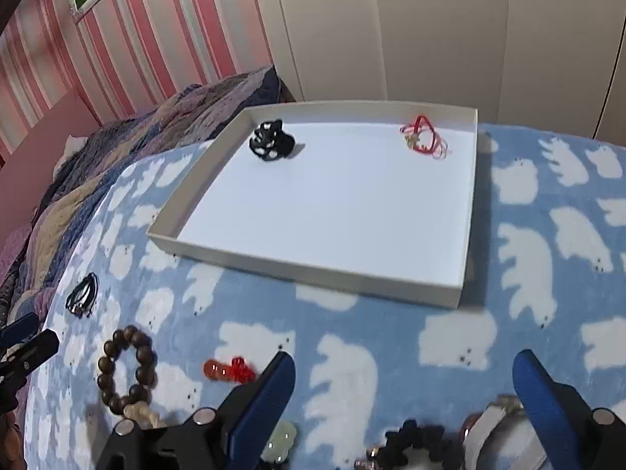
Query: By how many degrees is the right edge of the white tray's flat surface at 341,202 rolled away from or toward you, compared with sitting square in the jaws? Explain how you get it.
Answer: Normal (right, down, forward): [-0.28, -0.60, -0.75]
Line between the fingertips: [0.96, -0.01, -0.28]
Result: 3 deg toward.
